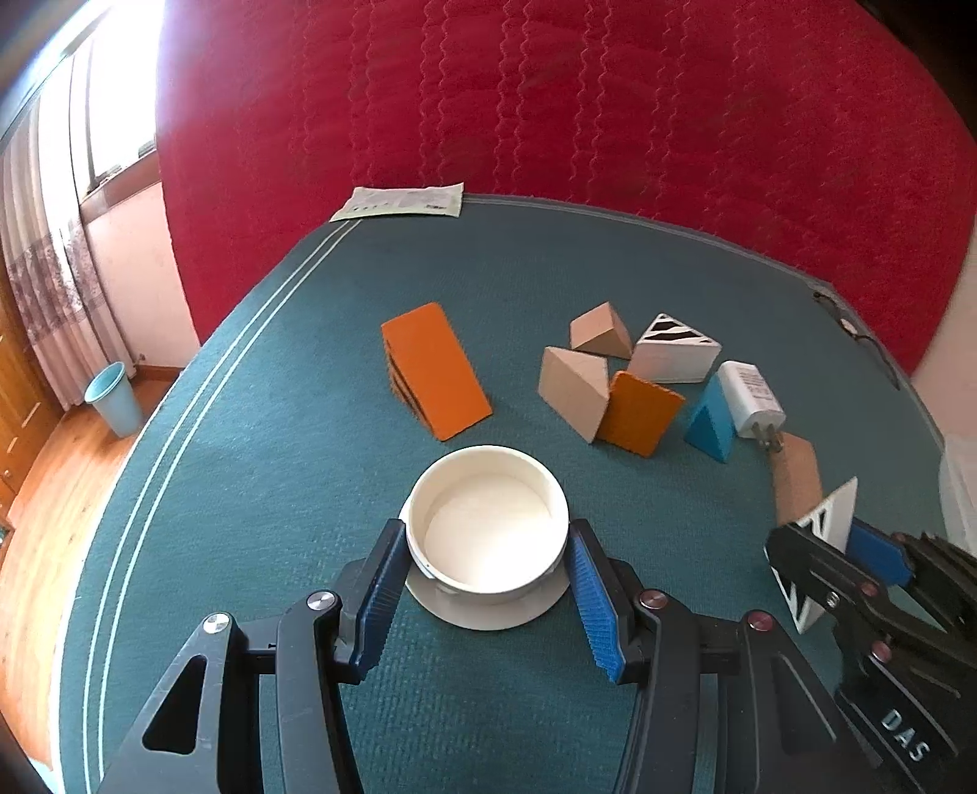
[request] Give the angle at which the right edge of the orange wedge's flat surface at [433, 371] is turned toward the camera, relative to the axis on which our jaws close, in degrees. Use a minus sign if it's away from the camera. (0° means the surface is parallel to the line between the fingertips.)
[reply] -23
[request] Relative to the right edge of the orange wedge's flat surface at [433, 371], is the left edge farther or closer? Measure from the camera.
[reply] Closer.
